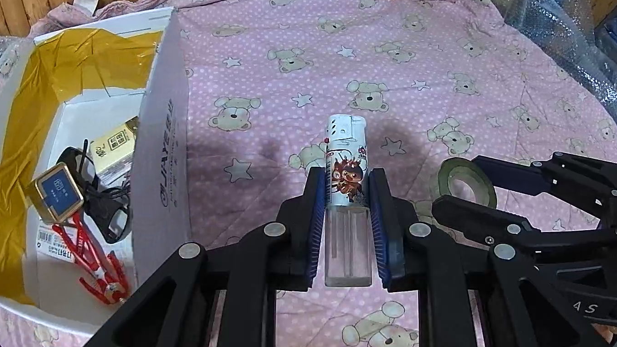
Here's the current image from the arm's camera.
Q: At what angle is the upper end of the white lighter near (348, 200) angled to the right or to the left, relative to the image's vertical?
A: 2° left
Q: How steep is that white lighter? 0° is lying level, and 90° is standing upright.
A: 20°
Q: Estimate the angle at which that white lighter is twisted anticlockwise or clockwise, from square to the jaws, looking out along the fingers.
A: 2° anticlockwise
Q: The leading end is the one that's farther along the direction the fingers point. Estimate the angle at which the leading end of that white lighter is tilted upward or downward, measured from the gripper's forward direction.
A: 50° up
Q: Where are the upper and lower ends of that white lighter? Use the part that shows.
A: (345, 114) and (350, 286)
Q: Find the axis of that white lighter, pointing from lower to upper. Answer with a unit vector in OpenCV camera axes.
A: [0.01, -0.98, 0.17]
